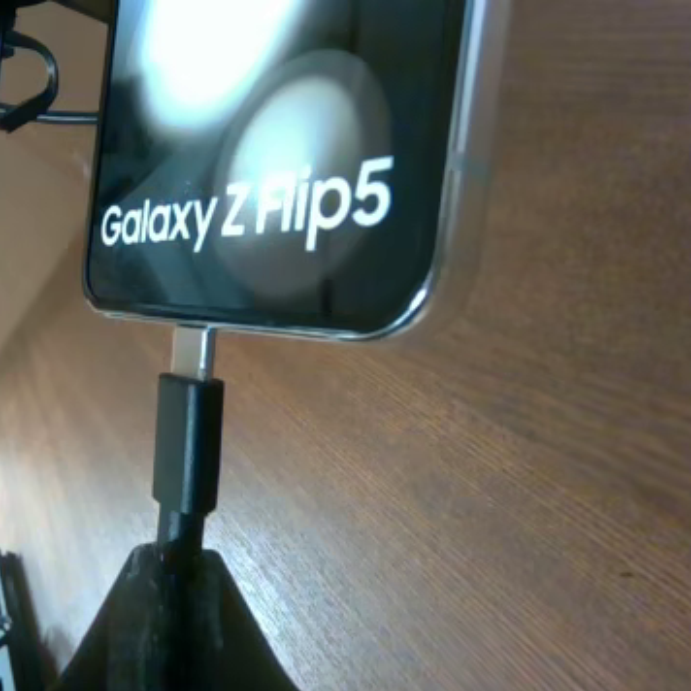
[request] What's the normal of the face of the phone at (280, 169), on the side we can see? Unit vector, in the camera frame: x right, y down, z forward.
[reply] (-0.59, -0.07, -0.81)
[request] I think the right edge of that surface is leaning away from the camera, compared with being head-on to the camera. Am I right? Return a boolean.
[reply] false
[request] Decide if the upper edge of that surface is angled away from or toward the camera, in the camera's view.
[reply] away
